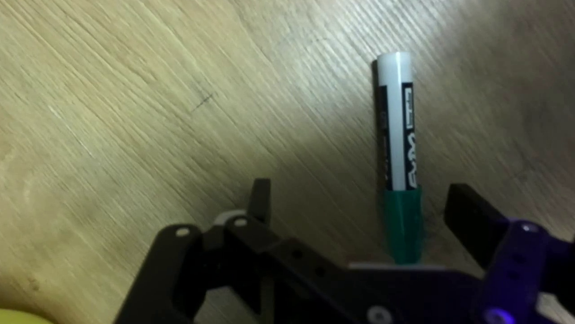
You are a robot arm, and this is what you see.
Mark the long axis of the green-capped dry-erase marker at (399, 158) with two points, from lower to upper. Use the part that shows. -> (406, 264) and (391, 52)
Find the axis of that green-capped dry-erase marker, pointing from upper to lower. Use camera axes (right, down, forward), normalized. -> [0.12, 0.98, 0.15]
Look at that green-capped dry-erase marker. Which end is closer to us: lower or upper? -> Upper.
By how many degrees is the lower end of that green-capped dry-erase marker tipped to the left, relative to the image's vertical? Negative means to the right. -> -4
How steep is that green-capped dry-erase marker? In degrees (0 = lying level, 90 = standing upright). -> 1°.
